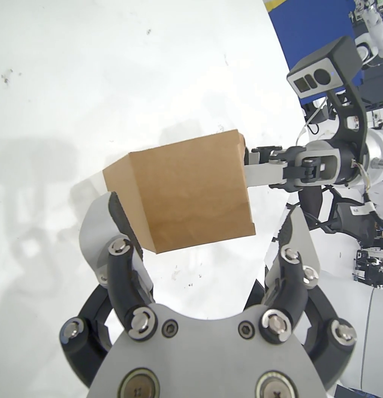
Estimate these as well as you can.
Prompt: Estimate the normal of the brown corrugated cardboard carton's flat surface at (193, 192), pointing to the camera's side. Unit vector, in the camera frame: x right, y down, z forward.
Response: (-0.05, 0.17, -0.98)

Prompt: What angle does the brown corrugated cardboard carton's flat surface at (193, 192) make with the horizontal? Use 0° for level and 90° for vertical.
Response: 43°

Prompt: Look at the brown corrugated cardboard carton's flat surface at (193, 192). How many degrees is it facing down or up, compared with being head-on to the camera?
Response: Down by 8°

